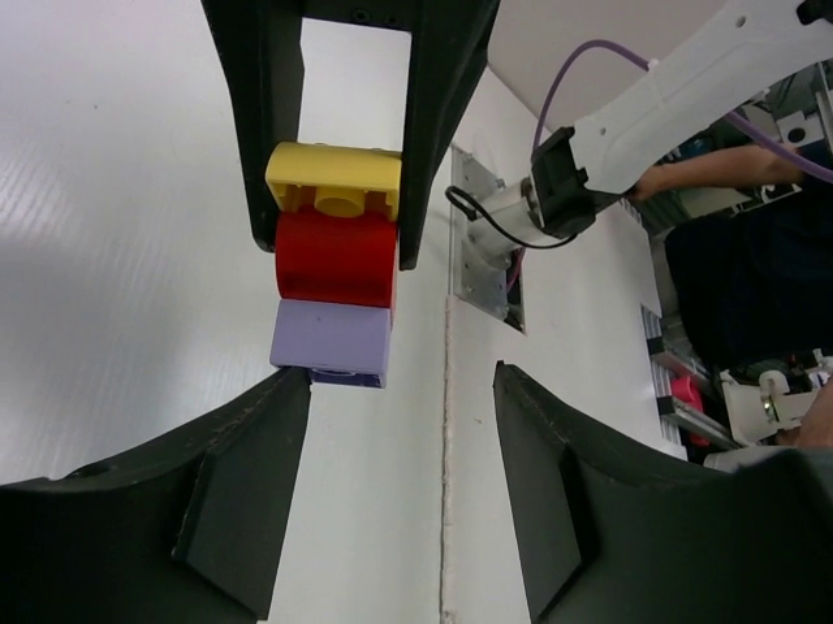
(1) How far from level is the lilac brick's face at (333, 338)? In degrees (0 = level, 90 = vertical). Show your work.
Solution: Normal (right, down, forward): (0.00, -0.25, -0.97)
Up: (0.70, -0.29, -0.65)
Result: 45°
